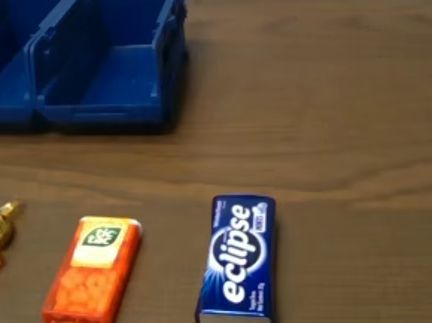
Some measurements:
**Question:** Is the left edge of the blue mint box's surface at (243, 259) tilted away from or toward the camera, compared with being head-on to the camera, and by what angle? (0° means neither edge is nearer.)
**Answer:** 2 degrees away

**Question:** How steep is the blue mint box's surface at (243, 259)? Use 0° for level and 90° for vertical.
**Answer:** 1 degree

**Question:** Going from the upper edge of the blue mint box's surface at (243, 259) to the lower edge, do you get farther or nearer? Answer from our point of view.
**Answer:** nearer

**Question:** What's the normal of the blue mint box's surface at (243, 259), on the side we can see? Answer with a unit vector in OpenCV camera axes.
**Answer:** x=-0.06, y=-0.73, z=-0.68

